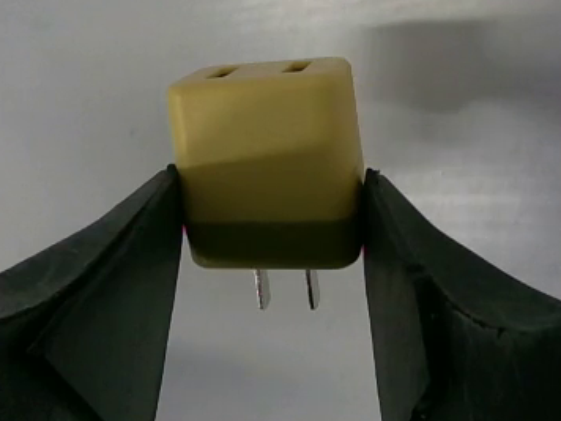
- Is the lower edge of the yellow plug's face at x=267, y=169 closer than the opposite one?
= no
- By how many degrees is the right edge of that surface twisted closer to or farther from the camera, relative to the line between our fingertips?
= 10 degrees closer
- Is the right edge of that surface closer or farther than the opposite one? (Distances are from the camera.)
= closer
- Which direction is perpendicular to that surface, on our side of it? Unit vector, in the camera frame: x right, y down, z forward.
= [-0.21, 0.38, -0.90]
